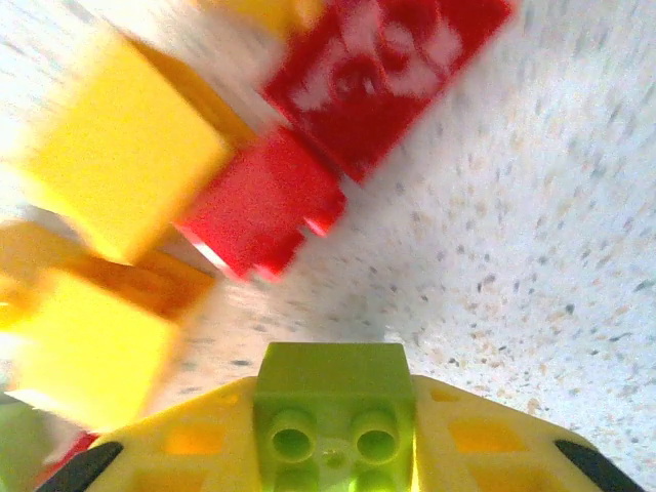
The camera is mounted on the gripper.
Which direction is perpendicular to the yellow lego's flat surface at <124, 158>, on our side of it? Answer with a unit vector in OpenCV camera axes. x=-0.08, y=0.24, z=-0.97
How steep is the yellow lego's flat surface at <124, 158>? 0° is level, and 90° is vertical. 1°
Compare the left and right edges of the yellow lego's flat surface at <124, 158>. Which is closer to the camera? right
